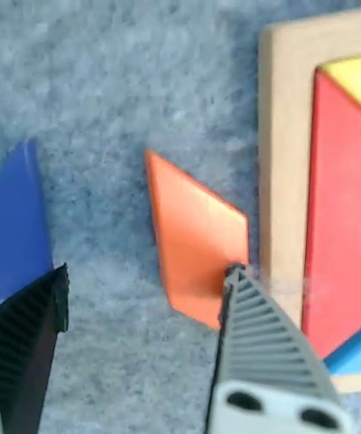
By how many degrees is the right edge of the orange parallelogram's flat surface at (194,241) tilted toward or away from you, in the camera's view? 12 deg away from me
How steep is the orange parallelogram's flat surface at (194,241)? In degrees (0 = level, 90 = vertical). 2 deg
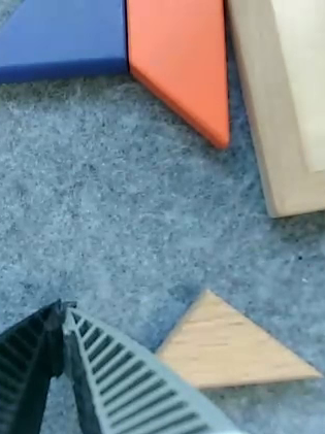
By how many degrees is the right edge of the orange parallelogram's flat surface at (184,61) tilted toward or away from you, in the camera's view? 3 deg away from me
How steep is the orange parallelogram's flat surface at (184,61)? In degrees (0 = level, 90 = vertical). 1 deg
